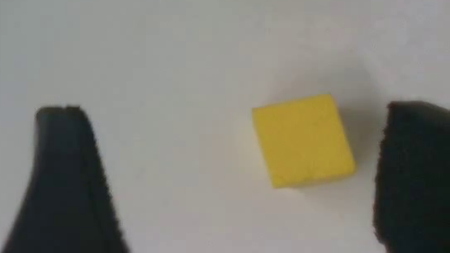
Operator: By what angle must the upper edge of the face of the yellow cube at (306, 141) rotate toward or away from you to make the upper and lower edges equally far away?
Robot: turn it toward me by 7 deg
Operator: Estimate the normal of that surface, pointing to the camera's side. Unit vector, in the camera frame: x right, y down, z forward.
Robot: x=-0.06, y=-0.13, z=-0.99
